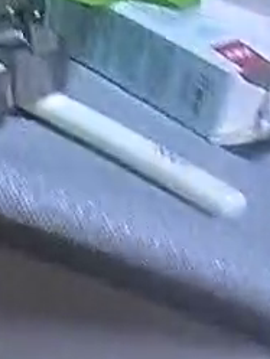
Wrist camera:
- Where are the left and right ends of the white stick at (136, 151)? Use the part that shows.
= (28, 94) and (241, 214)
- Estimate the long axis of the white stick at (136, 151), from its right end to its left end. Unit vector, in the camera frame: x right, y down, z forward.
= [-0.75, -0.41, 0.53]
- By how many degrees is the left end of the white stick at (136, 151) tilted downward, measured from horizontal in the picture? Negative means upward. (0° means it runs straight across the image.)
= -30
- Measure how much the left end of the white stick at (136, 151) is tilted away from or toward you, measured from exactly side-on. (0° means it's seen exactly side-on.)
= 33 deg away
